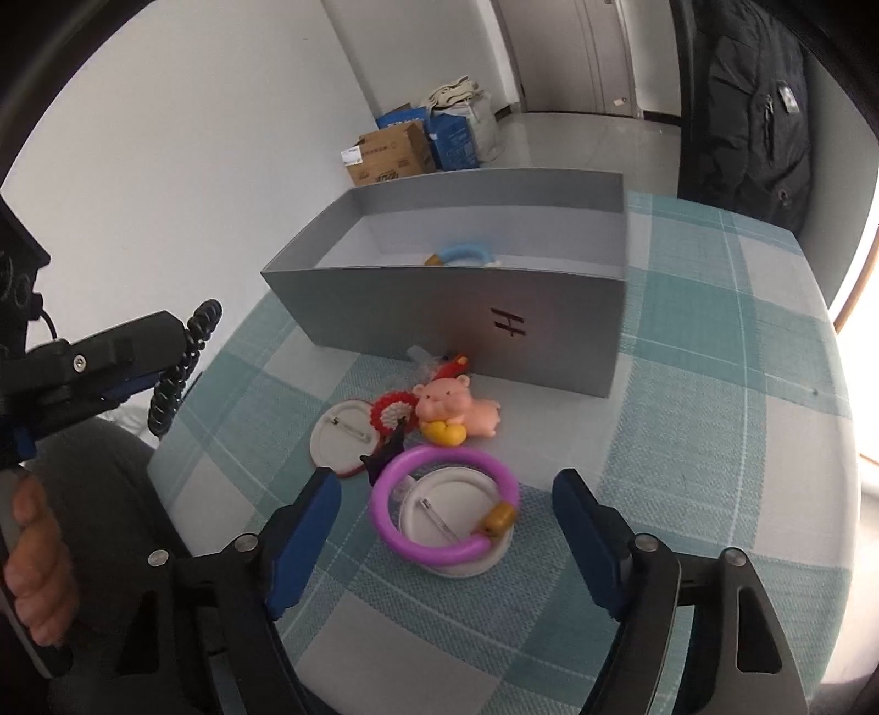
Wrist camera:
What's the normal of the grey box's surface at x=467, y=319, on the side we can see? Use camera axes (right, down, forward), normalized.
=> [-0.39, 0.76, -0.51]
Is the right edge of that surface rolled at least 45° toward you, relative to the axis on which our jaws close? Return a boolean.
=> False
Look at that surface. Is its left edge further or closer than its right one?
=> Further.
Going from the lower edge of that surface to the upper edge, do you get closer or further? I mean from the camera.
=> Closer.
